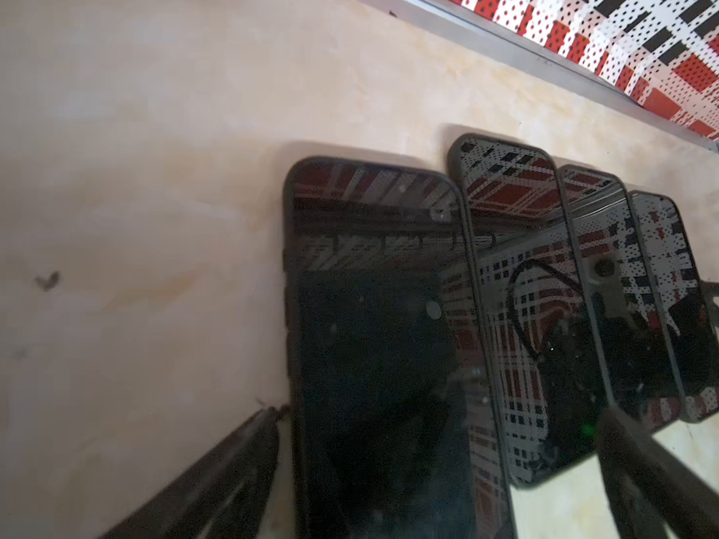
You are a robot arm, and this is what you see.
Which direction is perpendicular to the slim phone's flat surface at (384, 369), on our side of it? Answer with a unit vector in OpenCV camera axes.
[0.31, -0.23, -0.92]
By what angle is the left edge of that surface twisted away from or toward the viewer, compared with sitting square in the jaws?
toward the viewer by 30 degrees
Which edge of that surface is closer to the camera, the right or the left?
the left edge
